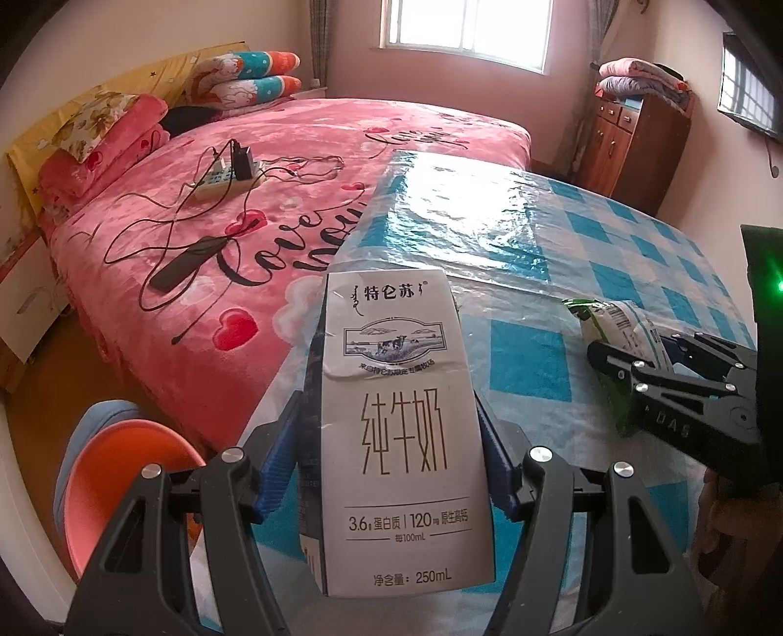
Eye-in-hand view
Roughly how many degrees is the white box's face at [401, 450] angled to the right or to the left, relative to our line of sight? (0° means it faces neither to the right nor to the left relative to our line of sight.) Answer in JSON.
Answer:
{"direction": "right", "degrees": 2}
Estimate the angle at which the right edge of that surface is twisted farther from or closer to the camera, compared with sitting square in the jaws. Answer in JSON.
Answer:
{"direction": "closer", "degrees": 2}
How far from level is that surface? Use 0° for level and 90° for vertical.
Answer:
6 degrees
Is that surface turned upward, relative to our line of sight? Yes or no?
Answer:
yes
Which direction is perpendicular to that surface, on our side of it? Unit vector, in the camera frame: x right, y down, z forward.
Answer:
x=0.00, y=-0.59, z=-0.81
